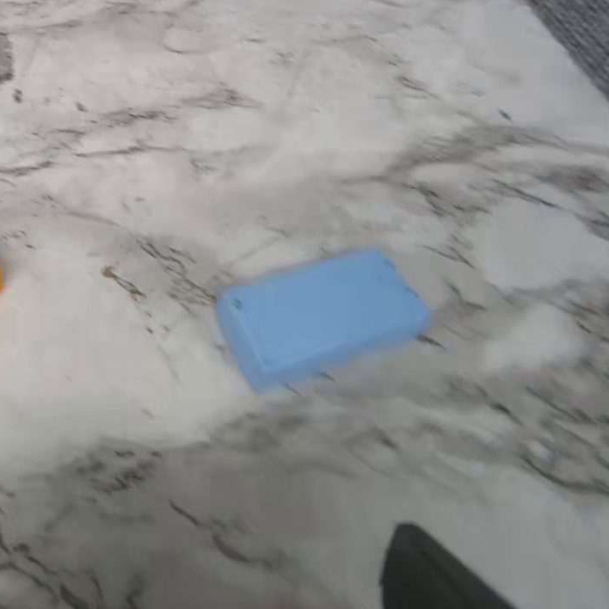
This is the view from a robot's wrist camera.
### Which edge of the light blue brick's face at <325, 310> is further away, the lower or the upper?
upper

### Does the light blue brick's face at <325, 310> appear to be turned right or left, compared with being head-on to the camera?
right

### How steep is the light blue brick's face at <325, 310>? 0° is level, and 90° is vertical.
2°

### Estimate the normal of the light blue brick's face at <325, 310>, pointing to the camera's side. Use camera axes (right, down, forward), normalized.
x=0.26, y=-0.53, z=-0.81

